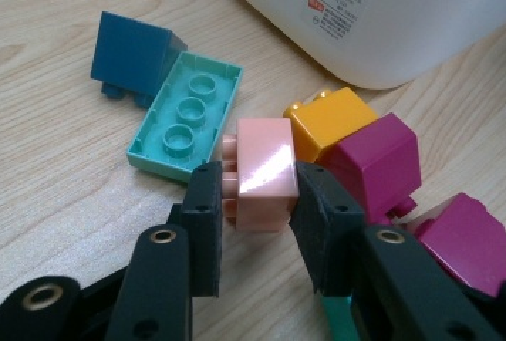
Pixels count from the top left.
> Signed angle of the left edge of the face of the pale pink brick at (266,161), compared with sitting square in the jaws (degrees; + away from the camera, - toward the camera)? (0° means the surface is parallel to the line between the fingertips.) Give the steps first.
Normal (right, down, forward): (0.12, -0.44, -0.89)
Line between the fingertips: (1.00, 0.00, 0.08)
Result: -3
